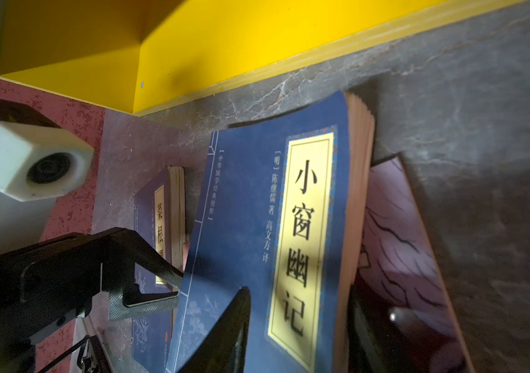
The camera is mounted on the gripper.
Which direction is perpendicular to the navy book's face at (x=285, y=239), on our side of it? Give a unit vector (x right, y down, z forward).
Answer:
x=-0.77, y=-0.12, z=-0.63
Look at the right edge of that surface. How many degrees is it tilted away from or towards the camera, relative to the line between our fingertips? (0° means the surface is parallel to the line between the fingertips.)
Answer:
towards by 43 deg
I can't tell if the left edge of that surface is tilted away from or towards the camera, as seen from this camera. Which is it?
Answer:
away
